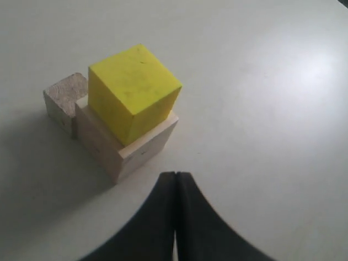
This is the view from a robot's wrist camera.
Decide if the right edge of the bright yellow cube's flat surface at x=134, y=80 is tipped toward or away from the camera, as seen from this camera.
Away.
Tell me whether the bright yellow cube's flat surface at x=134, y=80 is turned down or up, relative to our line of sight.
Up.
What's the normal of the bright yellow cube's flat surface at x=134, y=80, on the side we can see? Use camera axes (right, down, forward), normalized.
(0.26, -0.46, -0.85)
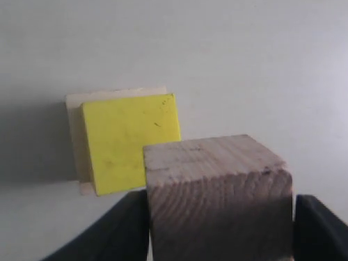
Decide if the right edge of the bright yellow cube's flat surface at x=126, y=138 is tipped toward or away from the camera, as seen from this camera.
Away.
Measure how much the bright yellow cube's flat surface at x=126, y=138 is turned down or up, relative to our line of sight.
3° down.
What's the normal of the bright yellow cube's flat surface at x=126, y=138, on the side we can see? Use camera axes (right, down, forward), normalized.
(0.27, 0.03, -0.96)
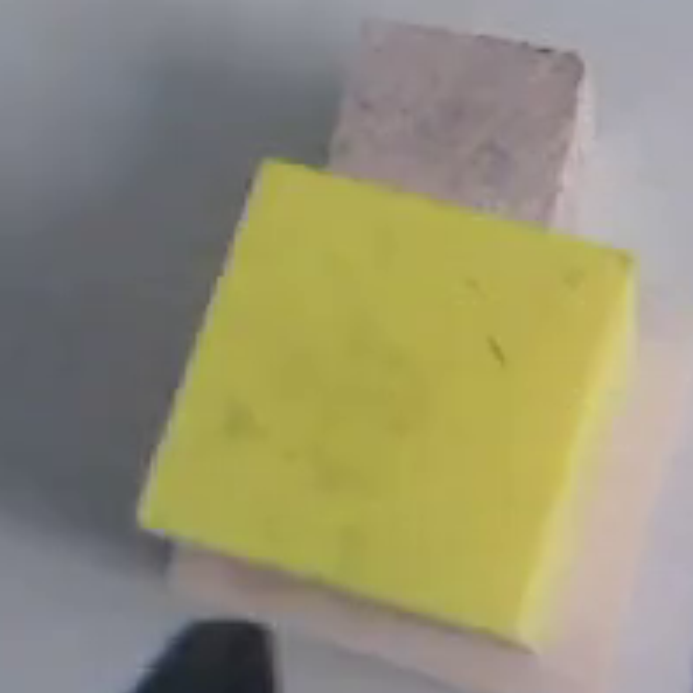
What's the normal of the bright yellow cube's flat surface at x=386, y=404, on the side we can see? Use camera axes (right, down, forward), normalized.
(-0.17, -0.19, -0.97)
